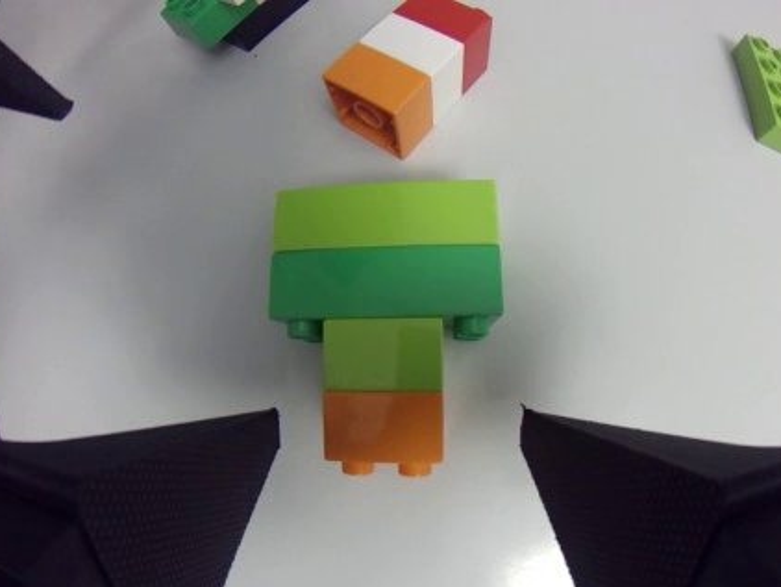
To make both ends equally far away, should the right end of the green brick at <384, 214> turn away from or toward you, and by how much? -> turn it away from me by 8 degrees
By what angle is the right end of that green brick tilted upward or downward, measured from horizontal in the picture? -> up by 2 degrees
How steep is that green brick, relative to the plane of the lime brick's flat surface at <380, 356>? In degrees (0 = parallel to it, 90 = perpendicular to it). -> 0 degrees
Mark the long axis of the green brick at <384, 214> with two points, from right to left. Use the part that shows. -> <496, 213> and <273, 220>
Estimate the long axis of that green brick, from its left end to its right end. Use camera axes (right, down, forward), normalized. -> x=0.99, y=-0.01, z=-0.12
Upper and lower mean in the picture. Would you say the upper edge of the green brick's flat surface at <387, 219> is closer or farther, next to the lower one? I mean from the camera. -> farther
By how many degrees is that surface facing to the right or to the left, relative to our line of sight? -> left by 7 degrees
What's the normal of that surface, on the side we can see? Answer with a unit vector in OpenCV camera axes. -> x=-0.12, y=-0.17, z=-0.98
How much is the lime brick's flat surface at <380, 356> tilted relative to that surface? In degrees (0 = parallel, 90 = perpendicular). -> 0 degrees
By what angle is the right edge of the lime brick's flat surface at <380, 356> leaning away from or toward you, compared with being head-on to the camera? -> toward by 8 degrees
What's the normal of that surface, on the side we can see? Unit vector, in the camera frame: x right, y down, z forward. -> x=-0.11, y=-0.17, z=-0.98
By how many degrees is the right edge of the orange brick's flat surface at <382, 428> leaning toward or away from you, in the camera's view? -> toward by 7 degrees
